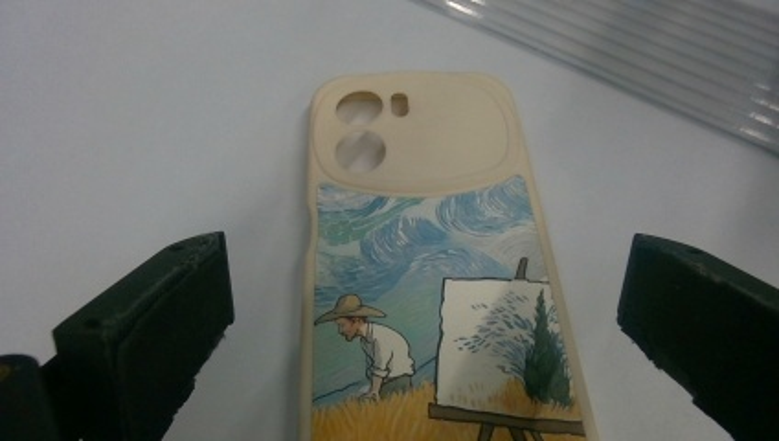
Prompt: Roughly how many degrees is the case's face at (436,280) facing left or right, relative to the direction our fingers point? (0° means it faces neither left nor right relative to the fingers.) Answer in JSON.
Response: {"direction": "right", "degrees": 1}

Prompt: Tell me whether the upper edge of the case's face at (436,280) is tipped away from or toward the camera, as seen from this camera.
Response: Away.

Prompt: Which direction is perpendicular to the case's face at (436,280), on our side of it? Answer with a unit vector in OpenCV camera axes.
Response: [0.01, -0.46, -0.89]

